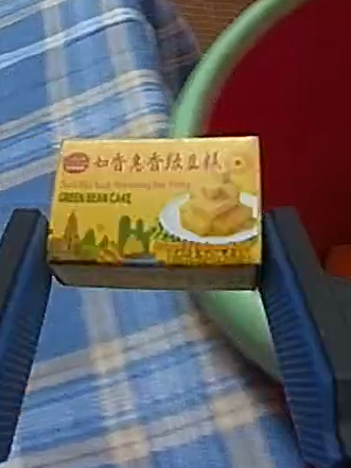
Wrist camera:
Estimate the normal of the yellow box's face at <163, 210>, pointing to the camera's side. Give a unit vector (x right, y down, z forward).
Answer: x=-0.05, y=-0.43, z=-0.90
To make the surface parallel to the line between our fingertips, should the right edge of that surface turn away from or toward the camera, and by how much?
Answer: turn it away from the camera by 5°
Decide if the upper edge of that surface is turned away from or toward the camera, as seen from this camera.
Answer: away from the camera
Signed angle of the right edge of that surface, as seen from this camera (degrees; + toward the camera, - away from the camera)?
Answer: 4
